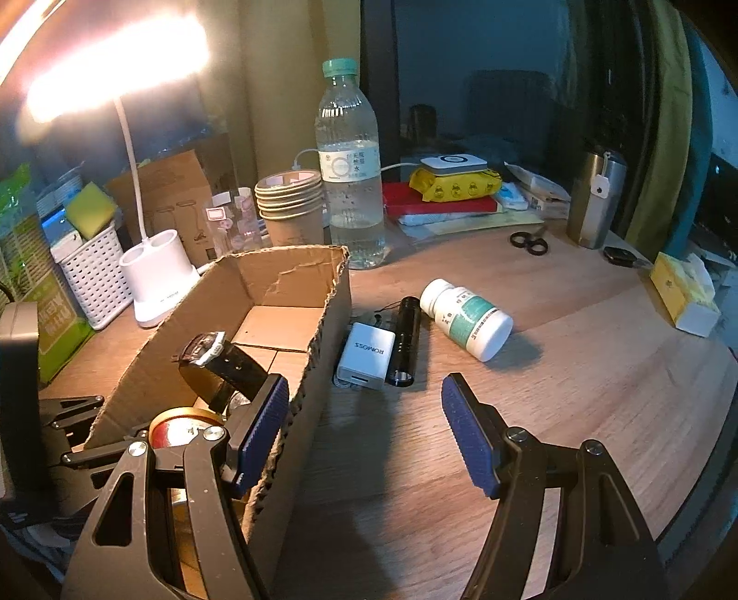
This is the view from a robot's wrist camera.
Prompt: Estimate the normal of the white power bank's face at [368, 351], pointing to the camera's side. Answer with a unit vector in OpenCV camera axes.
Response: x=0.12, y=-0.62, z=-0.77

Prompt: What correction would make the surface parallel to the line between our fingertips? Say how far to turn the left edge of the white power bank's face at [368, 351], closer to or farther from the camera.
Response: turn it 6 degrees farther from the camera

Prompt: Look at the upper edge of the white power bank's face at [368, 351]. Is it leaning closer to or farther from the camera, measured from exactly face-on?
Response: farther

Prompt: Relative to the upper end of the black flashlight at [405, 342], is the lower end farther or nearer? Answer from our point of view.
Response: nearer

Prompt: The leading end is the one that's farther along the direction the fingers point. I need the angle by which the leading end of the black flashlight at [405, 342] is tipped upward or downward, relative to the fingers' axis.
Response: 27 degrees up

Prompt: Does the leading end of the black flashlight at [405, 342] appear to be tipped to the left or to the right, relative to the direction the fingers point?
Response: right

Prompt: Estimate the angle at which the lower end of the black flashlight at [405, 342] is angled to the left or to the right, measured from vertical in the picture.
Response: 7 degrees left

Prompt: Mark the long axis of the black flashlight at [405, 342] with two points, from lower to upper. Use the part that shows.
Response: [399, 387] and [410, 296]

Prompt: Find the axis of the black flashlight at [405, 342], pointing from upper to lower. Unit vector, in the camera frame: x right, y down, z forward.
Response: x=-0.18, y=0.65, z=-0.74

